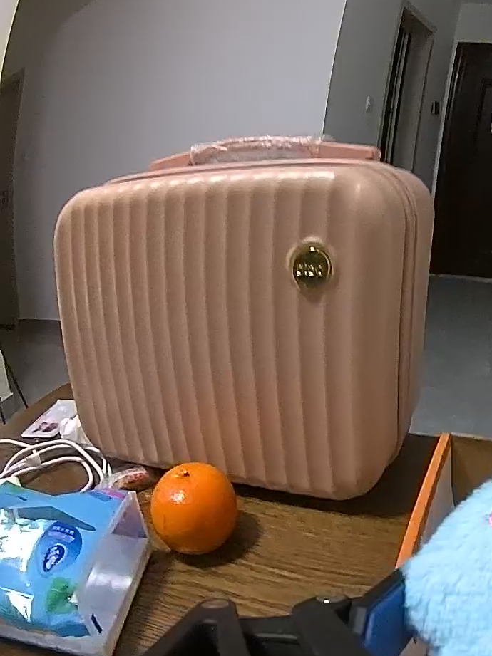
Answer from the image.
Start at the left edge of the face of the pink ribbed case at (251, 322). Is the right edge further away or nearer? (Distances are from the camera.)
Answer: nearer
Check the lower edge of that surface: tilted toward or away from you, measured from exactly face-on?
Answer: away
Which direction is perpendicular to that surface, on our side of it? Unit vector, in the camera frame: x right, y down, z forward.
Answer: x=-0.50, y=0.28, z=-0.82
